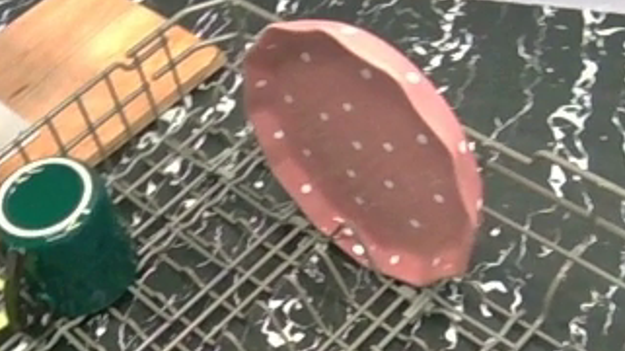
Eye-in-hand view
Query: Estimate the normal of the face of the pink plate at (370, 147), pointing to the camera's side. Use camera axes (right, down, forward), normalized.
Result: (-0.68, 0.56, -0.47)
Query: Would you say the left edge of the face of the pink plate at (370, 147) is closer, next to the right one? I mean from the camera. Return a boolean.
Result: False
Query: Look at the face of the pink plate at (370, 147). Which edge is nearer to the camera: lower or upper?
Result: The upper edge
